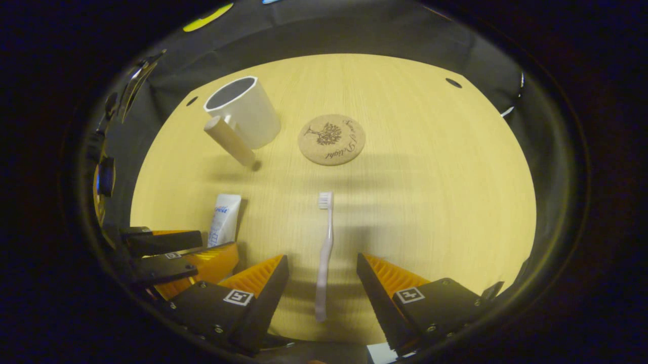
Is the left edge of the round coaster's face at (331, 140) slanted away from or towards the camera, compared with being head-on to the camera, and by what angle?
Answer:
Away by 3 deg.
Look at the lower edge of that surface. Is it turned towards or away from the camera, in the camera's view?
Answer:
Towards.
